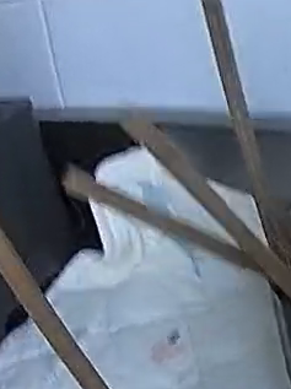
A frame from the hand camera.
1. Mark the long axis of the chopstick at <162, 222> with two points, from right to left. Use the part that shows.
<263, 267> and <62, 177>
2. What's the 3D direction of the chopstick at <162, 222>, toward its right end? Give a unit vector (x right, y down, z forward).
x=0.84, y=0.39, z=0.38
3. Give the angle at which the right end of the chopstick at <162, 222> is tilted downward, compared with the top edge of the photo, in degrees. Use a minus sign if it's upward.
24
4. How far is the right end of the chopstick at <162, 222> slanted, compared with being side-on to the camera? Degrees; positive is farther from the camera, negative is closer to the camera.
25
